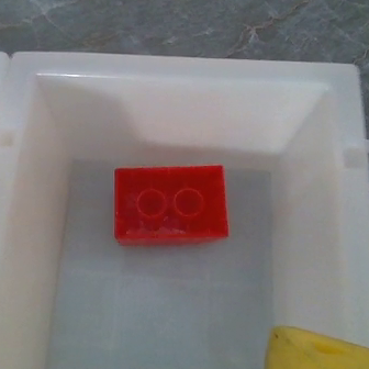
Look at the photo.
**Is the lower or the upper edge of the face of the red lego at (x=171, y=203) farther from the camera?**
the upper edge

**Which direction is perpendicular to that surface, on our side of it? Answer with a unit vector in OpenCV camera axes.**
(0.02, -0.29, -0.96)

